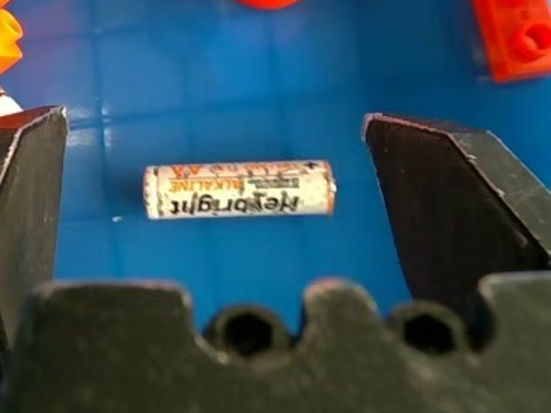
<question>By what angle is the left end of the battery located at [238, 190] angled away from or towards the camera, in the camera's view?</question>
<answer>towards the camera by 2 degrees</answer>
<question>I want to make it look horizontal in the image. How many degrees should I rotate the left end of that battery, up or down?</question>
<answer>turn it up by 2 degrees</answer>
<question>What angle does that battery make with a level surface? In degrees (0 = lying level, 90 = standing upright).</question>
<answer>0 degrees</answer>
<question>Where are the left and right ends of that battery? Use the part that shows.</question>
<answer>[143, 194] and [335, 186]</answer>
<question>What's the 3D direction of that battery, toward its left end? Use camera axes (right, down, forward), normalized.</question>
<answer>[-0.99, 0.05, -0.09]</answer>
